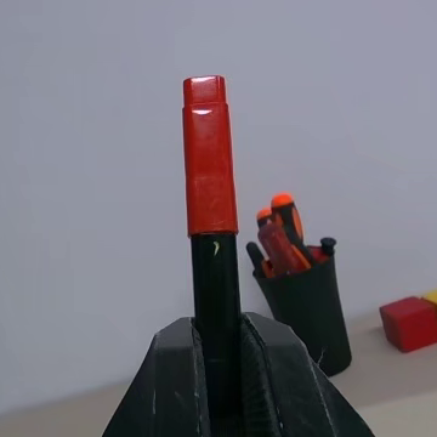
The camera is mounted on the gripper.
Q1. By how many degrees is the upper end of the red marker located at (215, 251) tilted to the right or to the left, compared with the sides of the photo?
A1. 3 degrees to the left

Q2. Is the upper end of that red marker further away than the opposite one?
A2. yep

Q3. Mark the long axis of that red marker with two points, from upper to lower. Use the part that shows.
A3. (204, 76) and (224, 418)

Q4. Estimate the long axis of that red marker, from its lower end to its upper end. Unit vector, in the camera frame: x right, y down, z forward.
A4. (-0.06, -0.95, 0.29)

